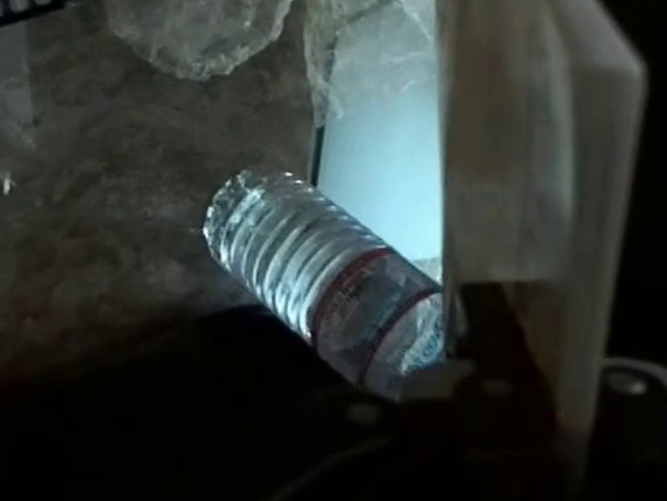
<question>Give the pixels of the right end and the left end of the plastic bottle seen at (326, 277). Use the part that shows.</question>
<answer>(431, 366) and (221, 188)</answer>
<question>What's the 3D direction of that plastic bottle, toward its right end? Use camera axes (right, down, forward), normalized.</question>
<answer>x=0.60, y=0.49, z=-0.63</answer>
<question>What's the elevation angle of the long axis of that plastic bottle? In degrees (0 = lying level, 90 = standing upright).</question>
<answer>85°</answer>
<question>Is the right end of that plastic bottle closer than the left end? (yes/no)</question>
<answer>yes</answer>
